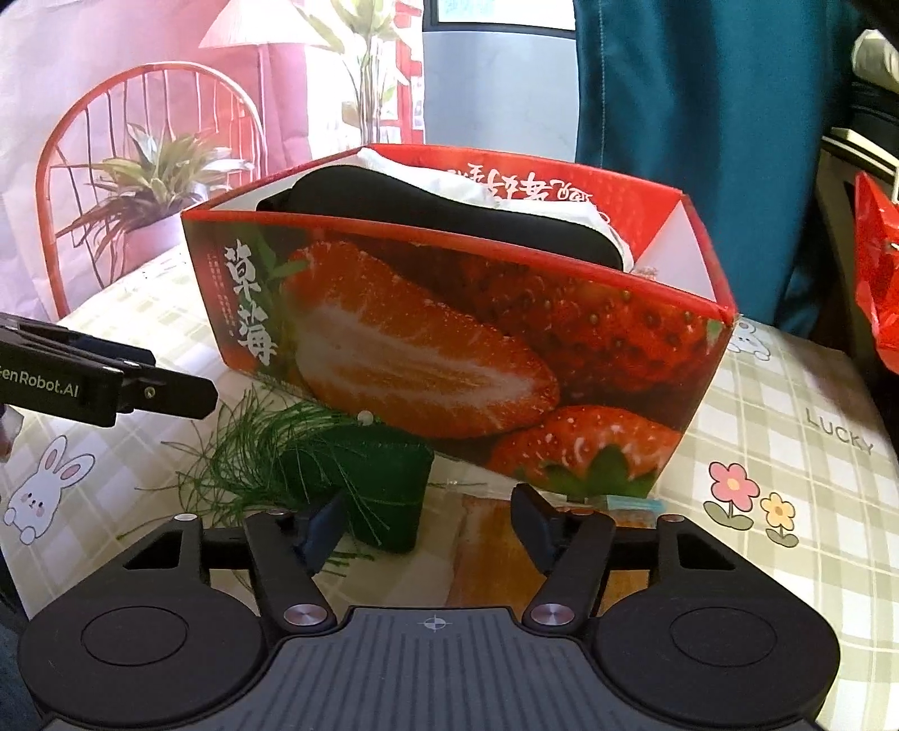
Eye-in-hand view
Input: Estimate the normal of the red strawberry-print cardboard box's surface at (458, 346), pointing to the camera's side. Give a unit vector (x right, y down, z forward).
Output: [-0.42, 0.55, -0.72]
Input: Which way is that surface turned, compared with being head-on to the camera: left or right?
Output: left
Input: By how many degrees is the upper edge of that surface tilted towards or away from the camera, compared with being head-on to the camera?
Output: 35 deg towards the camera
